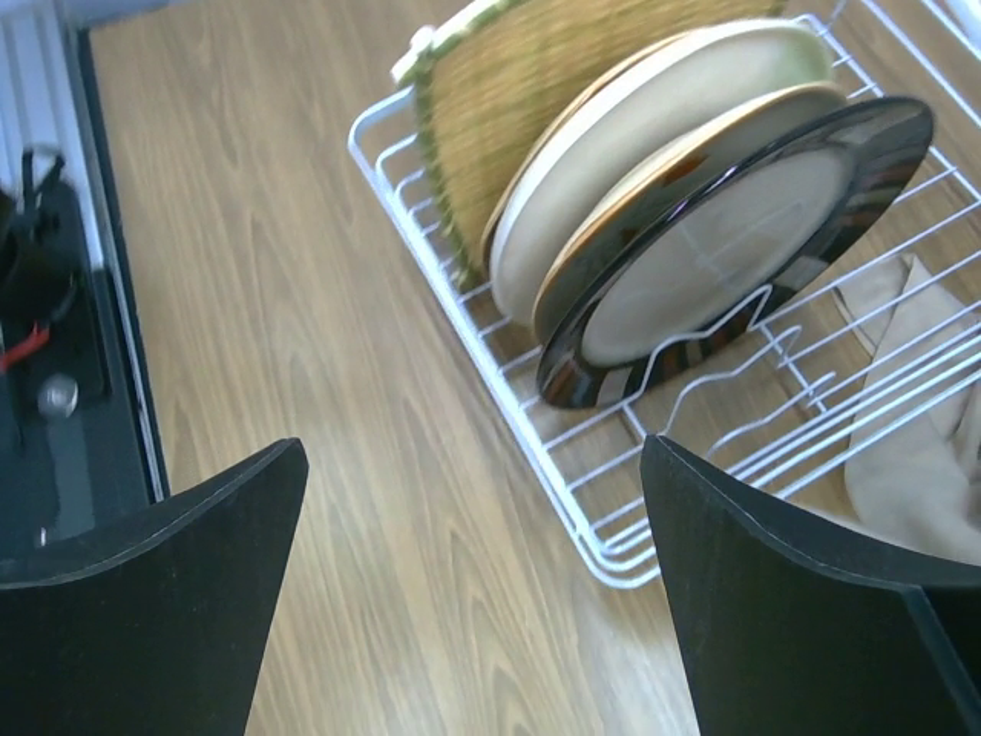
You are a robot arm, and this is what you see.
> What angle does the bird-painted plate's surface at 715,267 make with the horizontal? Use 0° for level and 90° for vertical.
77°
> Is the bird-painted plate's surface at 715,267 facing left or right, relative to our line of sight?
right
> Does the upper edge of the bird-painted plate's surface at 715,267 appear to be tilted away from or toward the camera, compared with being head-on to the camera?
toward
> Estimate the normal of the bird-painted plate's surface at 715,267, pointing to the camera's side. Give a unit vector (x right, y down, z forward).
(0.40, 0.79, -0.47)
